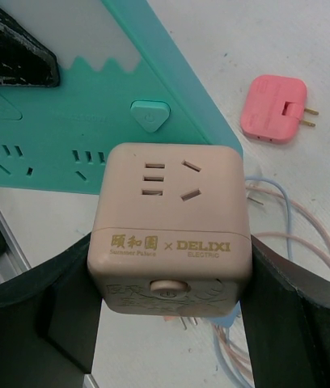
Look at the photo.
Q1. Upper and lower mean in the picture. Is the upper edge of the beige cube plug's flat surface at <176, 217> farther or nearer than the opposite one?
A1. Farther.

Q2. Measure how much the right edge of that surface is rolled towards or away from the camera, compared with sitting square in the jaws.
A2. 0 degrees.

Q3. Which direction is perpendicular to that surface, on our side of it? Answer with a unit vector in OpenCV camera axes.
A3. [-0.02, -0.54, -0.84]

